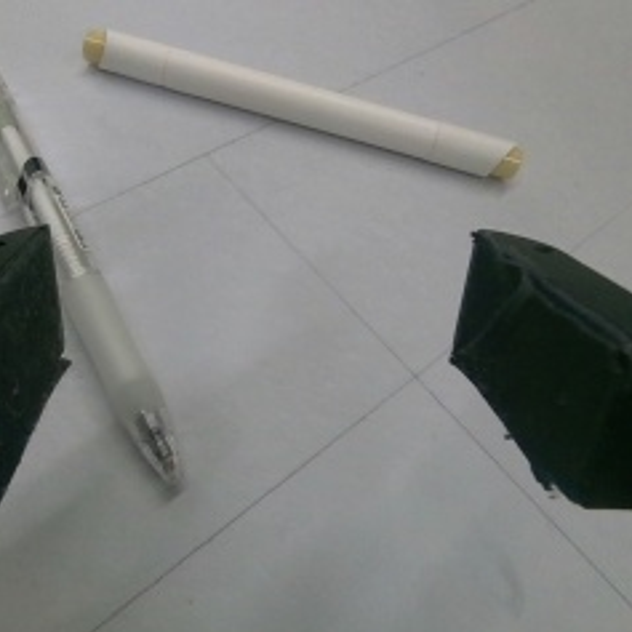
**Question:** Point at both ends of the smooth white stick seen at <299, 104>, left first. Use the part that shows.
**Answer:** <83, 45> and <520, 166>

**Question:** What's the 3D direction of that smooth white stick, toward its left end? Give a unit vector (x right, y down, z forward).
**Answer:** [-0.95, -0.29, -0.10]

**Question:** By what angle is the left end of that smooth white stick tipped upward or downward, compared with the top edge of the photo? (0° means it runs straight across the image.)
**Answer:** Up by 15°.

